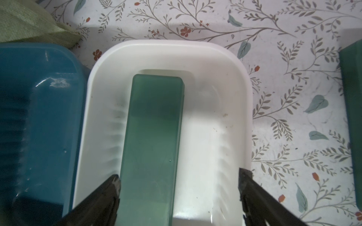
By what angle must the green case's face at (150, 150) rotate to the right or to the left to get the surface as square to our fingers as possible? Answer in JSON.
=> {"turn": "right", "degrees": 2}
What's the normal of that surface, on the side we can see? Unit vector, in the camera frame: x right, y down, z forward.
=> x=-0.02, y=-0.06, z=-1.00
